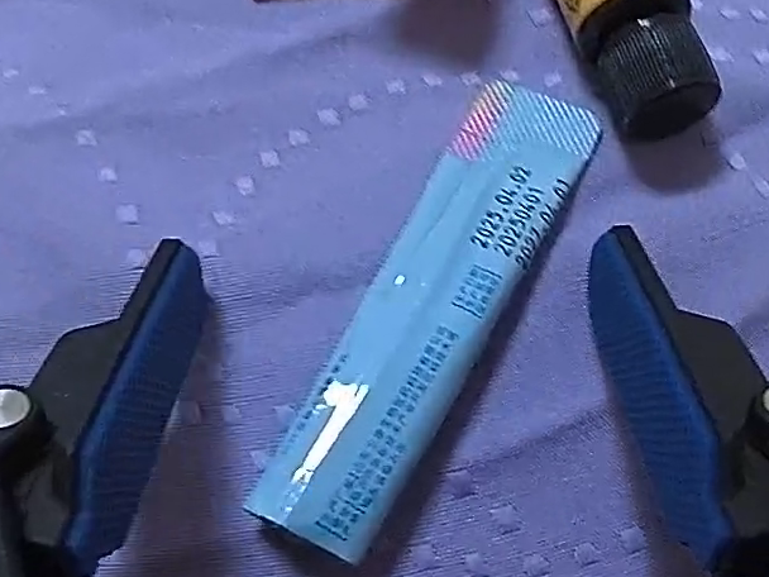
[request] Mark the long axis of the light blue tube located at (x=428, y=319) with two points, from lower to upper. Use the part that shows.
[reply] (x=295, y=539) and (x=551, y=92)
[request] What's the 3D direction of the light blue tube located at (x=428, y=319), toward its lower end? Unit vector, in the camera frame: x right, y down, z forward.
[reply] (-0.48, 0.78, -0.41)
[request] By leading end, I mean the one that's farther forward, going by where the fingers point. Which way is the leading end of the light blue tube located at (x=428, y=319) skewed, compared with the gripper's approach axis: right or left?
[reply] right
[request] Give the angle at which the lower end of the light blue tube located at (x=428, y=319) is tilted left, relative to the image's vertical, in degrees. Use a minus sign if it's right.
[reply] 30
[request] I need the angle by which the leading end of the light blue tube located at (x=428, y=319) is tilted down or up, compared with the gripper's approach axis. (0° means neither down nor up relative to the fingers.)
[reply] 30 deg up
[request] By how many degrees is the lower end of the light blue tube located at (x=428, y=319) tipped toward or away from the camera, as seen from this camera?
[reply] 27 deg toward
